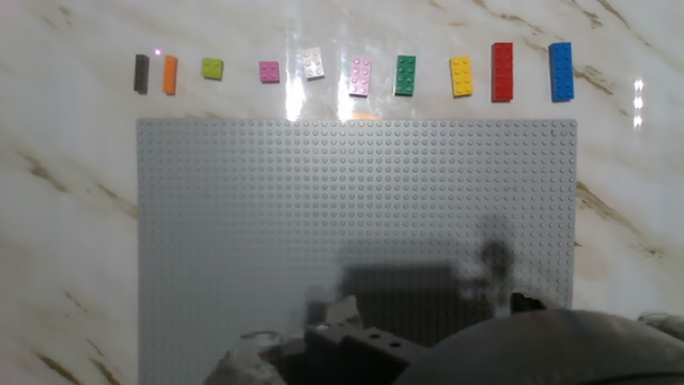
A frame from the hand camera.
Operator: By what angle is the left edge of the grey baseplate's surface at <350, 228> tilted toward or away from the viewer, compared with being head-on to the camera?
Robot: 0 degrees
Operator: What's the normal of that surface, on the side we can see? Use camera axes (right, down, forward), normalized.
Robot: (-0.02, 0.01, -1.00)
